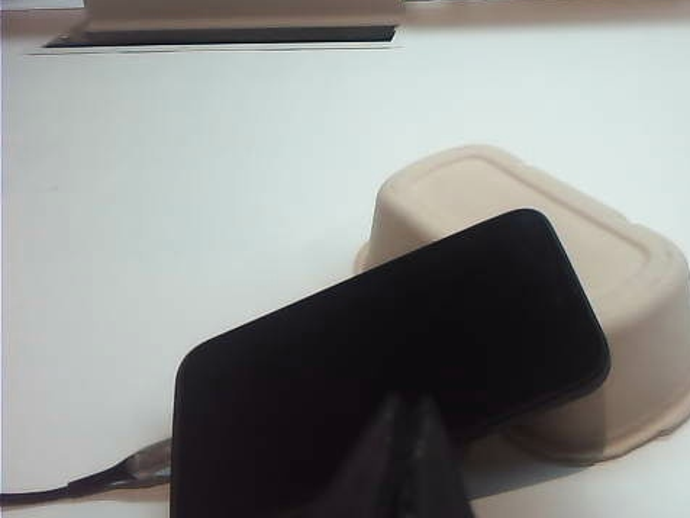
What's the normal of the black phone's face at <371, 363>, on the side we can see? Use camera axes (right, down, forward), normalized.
x=-0.41, y=-0.51, z=-0.75
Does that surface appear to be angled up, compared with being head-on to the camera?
Yes
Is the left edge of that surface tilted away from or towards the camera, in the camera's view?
Away from the camera
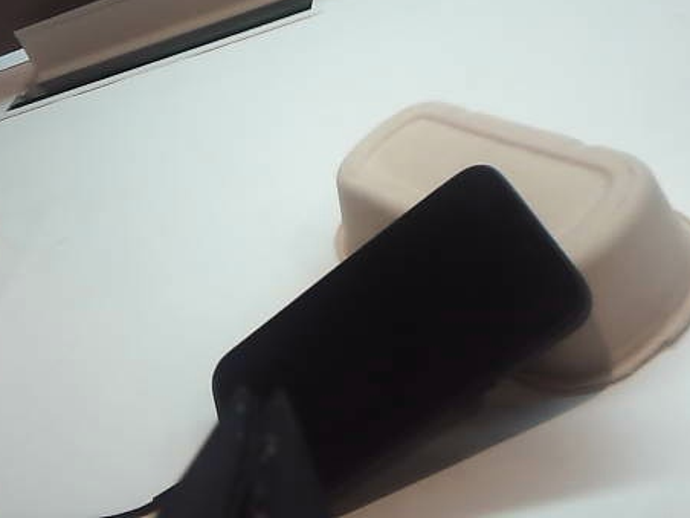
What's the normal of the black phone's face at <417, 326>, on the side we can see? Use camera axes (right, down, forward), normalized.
x=-0.52, y=-0.33, z=-0.79
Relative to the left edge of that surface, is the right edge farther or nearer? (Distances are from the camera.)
Nearer
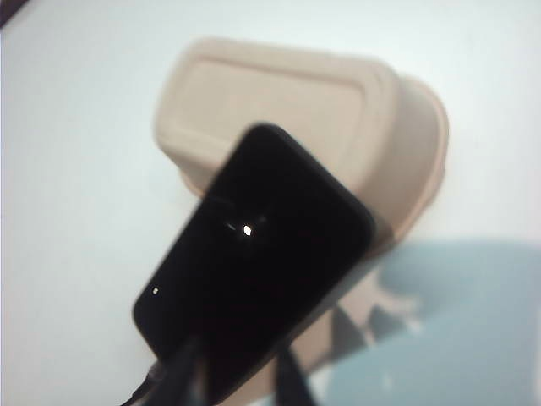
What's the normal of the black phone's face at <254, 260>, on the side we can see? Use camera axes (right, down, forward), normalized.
x=-0.48, y=0.18, z=-0.86
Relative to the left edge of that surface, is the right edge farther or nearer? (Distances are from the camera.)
Nearer
